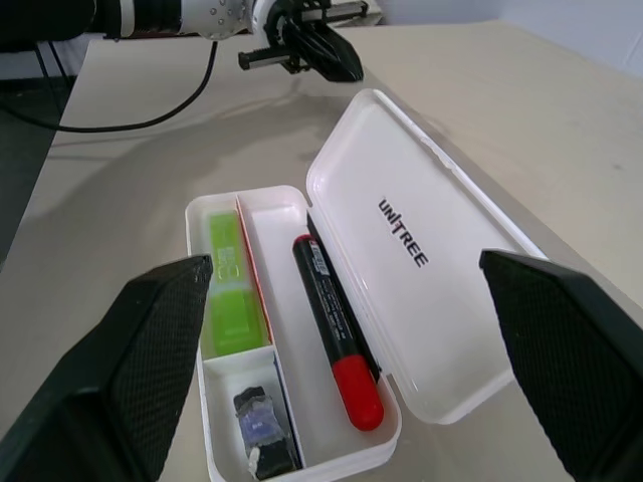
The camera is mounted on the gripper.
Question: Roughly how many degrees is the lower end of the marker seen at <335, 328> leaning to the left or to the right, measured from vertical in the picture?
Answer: 21° right.

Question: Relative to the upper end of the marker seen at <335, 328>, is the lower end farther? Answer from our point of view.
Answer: No.

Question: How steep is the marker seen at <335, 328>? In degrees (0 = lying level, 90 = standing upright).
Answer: 2°.

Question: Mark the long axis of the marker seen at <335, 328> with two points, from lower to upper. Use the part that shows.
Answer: <373, 429> and <301, 236>

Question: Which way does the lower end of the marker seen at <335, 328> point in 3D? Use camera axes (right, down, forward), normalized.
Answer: x=0.29, y=0.68, z=-0.67

